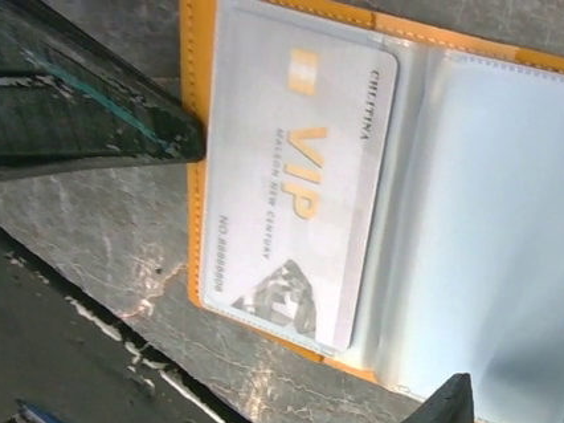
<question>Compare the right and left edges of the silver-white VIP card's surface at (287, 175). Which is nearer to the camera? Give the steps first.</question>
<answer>Normal (right, down, forward): (-0.65, 0.11, -0.75)
Result: Right</answer>
